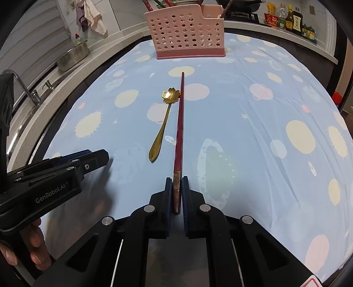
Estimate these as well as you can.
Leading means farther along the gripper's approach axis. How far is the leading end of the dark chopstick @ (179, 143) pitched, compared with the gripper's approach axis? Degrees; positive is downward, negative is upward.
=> -42
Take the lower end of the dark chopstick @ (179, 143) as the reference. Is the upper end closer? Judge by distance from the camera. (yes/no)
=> No.
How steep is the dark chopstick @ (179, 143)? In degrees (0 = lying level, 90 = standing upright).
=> 1°.
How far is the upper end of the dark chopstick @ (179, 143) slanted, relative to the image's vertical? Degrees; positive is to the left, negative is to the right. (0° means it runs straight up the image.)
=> -3
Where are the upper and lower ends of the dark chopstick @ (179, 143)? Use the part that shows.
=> (183, 72) and (175, 214)
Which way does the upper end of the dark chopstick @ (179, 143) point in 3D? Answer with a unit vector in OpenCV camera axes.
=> x=0.06, y=-0.82, z=0.57
